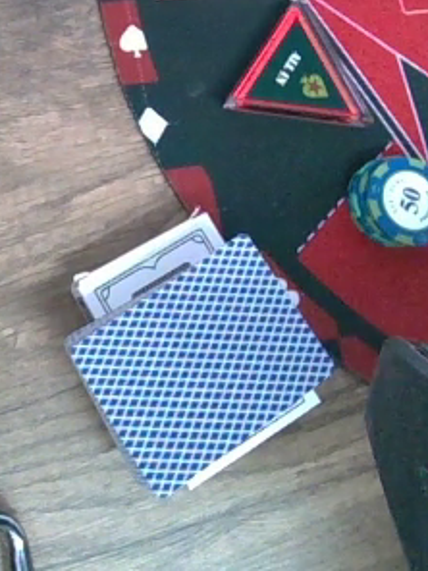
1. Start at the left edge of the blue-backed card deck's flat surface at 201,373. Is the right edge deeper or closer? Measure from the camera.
Deeper
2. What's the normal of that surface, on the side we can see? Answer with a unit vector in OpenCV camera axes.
[0.32, -0.07, -0.95]
